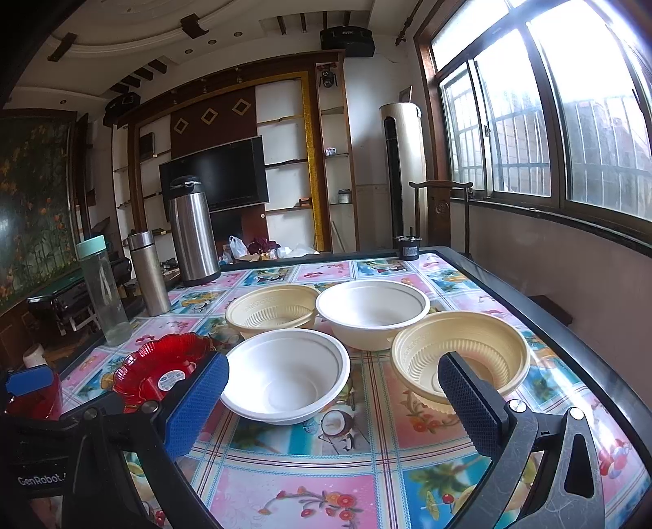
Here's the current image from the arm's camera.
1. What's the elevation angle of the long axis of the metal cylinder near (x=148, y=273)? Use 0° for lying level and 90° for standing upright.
88 deg
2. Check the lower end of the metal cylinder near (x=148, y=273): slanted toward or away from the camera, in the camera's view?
away from the camera
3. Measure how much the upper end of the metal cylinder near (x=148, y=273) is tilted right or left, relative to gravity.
2 deg right
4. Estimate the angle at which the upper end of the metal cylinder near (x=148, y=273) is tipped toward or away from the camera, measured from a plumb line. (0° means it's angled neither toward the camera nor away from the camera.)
1 deg away from the camera
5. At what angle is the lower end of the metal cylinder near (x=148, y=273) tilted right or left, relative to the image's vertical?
14 deg right
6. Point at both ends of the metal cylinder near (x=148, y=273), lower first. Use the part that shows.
(x=160, y=314) and (x=140, y=232)
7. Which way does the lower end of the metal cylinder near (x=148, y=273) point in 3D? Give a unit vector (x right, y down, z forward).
x=0.09, y=0.96, z=0.25
